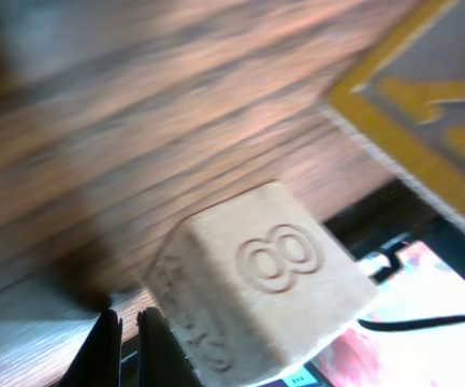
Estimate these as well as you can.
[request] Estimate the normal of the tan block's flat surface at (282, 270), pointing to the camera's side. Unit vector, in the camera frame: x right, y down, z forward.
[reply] (0.40, -0.56, -0.73)
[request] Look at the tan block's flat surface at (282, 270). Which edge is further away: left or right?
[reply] the right edge
